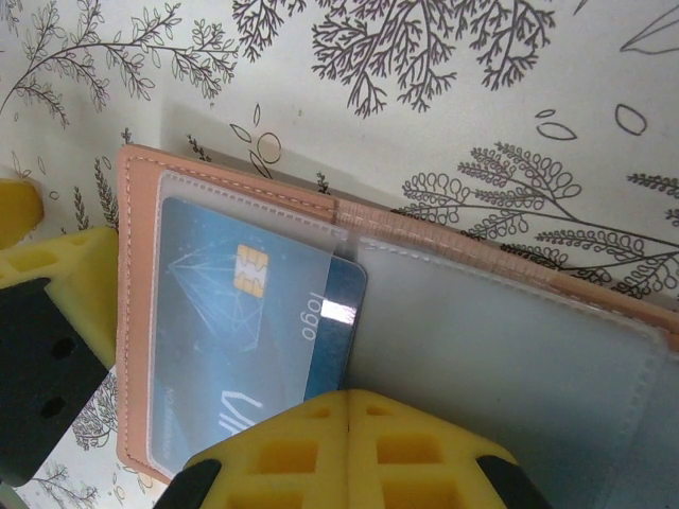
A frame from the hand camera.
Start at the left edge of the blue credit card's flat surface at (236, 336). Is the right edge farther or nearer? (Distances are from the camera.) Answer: Nearer
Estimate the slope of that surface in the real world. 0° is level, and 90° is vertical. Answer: 7 degrees
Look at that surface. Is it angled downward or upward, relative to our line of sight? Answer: Down
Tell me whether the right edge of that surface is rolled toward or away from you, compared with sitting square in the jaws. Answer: Toward
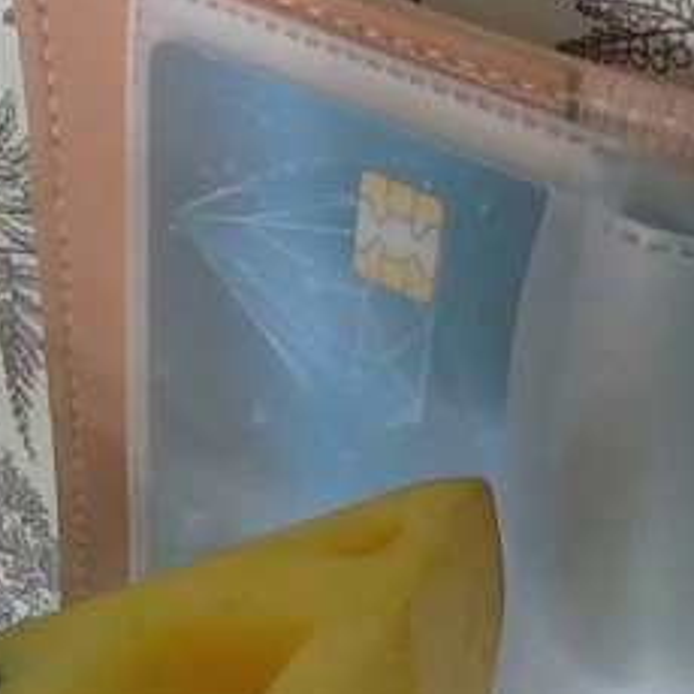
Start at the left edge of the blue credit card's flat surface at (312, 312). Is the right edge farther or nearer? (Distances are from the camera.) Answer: Nearer
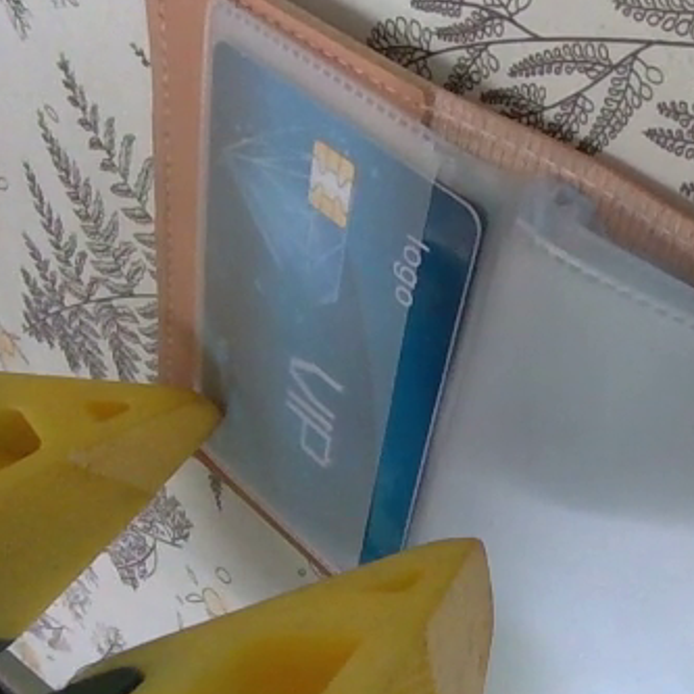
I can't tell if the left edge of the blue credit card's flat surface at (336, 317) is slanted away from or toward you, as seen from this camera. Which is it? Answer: Away
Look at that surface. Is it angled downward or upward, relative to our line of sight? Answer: Down
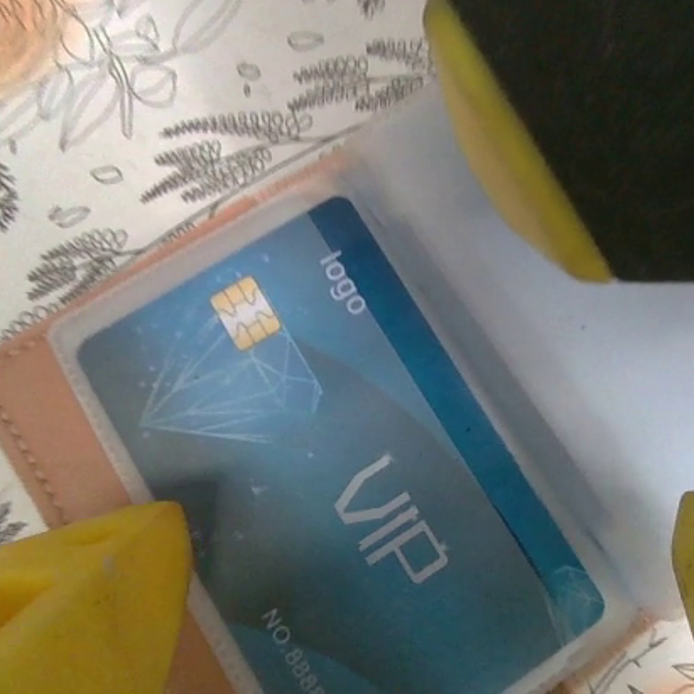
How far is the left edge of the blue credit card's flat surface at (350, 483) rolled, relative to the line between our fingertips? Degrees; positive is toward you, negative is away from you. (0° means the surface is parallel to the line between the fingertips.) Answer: 5
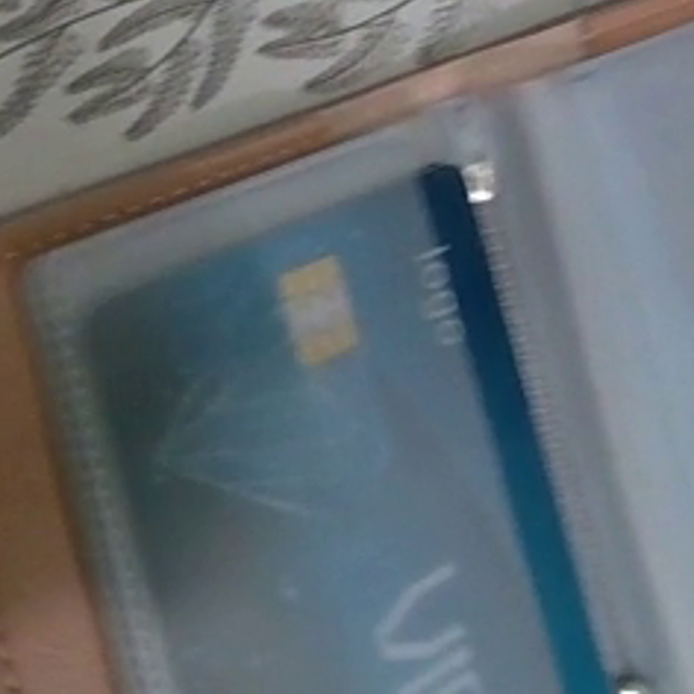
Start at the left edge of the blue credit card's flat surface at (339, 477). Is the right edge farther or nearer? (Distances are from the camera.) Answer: Farther
